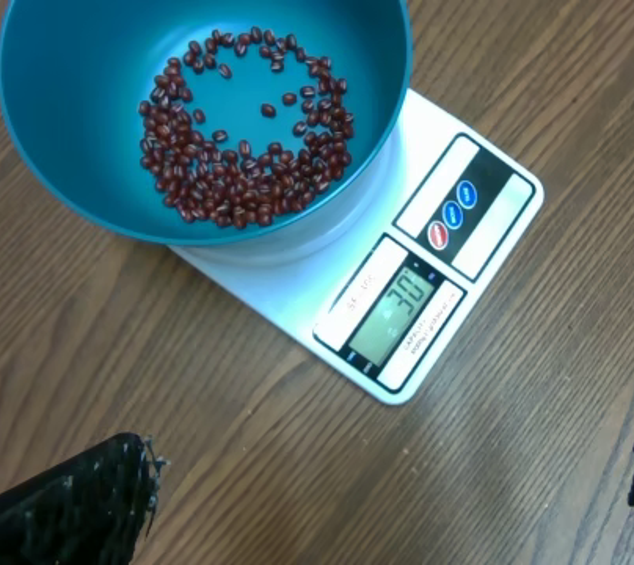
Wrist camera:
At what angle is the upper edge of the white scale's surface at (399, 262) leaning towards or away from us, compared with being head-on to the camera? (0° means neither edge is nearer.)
away from us by 9°
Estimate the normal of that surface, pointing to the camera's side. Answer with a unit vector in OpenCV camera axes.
[-0.05, -0.12, -0.99]
